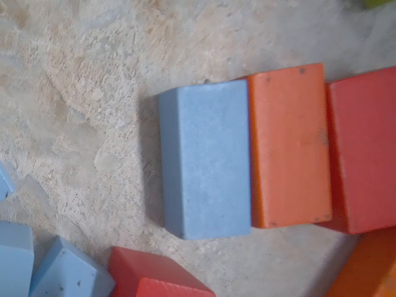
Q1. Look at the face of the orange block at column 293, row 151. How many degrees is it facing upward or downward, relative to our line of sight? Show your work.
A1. Normal (right, down, forward): (0.55, 0.02, -0.83)
Result: downward by 3°

